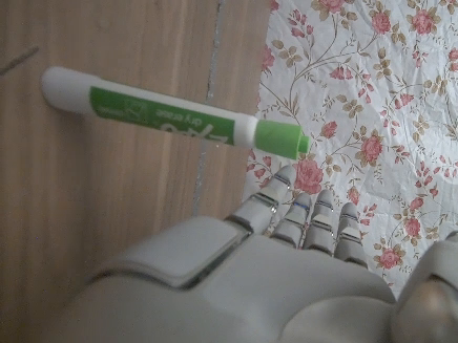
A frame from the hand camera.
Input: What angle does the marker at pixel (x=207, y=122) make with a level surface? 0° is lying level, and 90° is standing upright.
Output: 89°
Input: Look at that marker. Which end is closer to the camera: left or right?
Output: the right end
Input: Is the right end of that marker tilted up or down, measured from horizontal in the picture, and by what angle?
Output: down by 13°
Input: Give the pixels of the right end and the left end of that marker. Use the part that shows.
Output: (x=309, y=144) and (x=41, y=85)
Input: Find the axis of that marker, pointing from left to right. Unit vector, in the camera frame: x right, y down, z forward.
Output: x=0.96, y=0.16, z=-0.24
